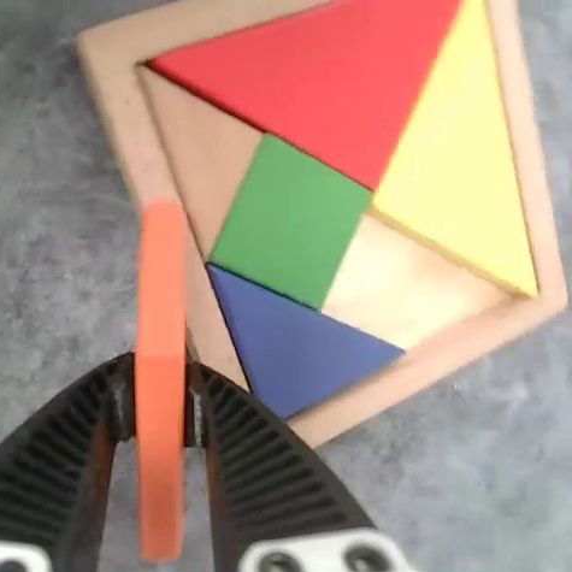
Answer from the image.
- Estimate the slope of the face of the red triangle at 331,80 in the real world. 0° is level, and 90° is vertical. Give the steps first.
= Normal (right, down, forward): (0.50, 0.15, -0.86)
Up: (0.52, 0.14, -0.85)
Result: 1°
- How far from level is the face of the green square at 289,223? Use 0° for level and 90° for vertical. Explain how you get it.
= Normal (right, down, forward): (0.49, 0.16, -0.86)
Up: (0.52, 0.14, -0.85)
Result: 2°
